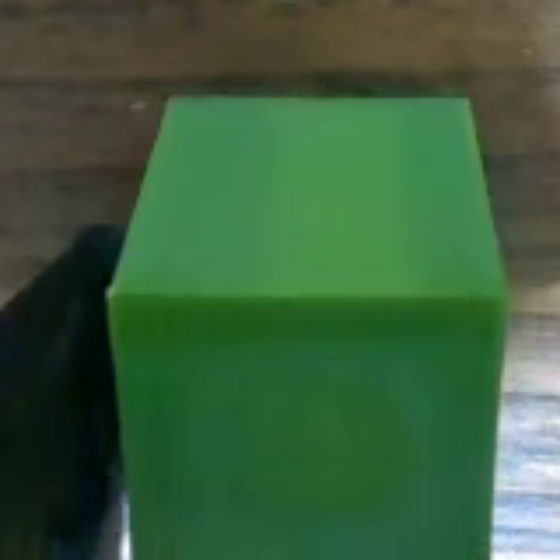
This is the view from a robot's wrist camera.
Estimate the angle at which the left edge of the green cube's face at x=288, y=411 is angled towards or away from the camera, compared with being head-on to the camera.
away from the camera by 1°

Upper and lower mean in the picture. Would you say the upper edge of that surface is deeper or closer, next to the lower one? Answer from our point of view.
closer

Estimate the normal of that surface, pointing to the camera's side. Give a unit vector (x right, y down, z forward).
[-0.03, 0.56, -0.83]

